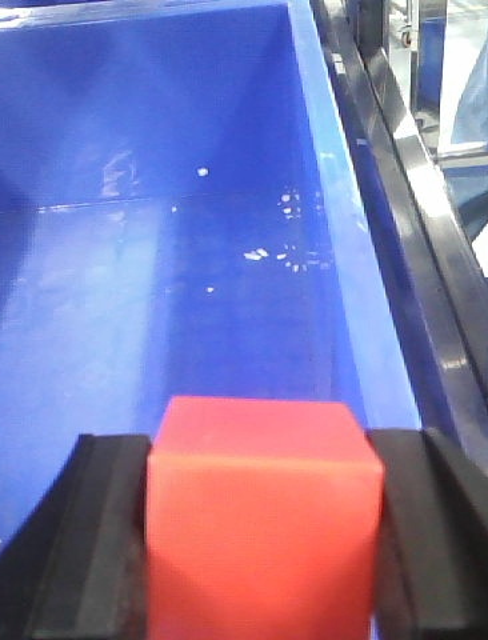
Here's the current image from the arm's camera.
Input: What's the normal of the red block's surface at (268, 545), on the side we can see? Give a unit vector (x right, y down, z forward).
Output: x=0.00, y=0.18, z=-0.98
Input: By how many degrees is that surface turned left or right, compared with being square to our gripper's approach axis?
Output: 0 degrees
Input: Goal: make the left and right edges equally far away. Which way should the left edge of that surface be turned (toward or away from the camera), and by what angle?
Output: turn it away from the camera by 2 degrees
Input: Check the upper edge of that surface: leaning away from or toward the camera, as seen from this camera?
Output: toward
